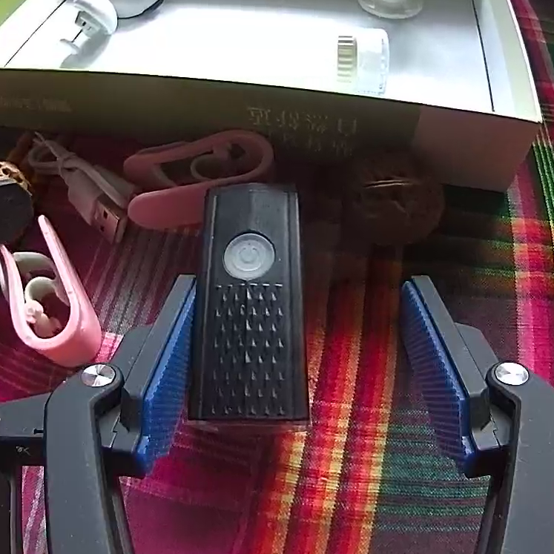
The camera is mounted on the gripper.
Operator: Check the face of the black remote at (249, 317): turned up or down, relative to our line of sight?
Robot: up
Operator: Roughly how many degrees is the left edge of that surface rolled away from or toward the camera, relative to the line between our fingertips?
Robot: away from the camera by 1 deg
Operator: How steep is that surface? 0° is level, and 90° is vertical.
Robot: 1 deg
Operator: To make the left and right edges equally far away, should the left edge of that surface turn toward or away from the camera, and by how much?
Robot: turn it toward the camera by 6 deg
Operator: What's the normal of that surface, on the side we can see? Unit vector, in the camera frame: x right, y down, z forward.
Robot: x=-0.05, y=-0.43, z=-0.90
